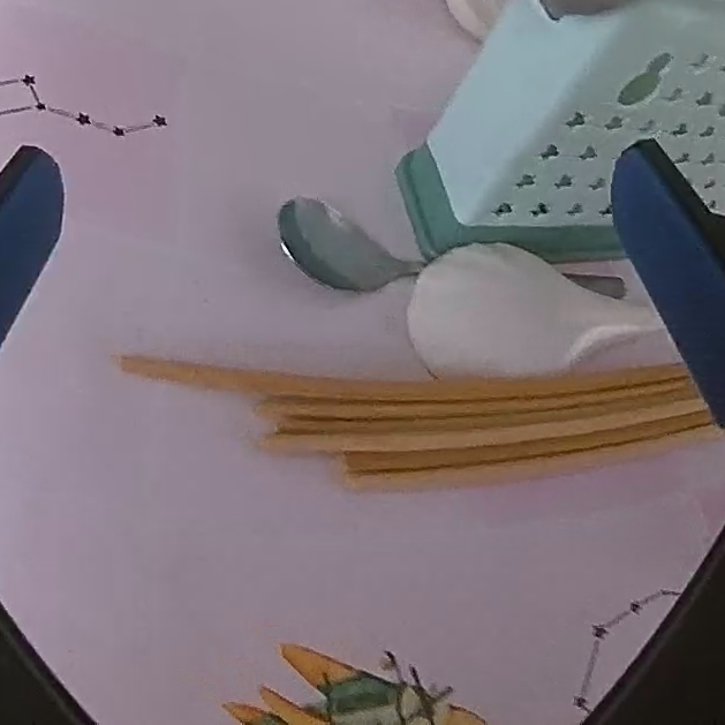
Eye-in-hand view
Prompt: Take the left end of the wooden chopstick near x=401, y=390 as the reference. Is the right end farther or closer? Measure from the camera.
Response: Farther

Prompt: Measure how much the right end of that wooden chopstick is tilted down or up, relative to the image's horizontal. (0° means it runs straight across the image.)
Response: 1° down

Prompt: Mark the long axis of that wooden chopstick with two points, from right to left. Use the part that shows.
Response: x=686, y=371 and x=117, y=364

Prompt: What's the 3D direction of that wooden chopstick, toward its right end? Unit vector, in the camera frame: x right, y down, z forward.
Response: x=0.93, y=0.05, z=0.37

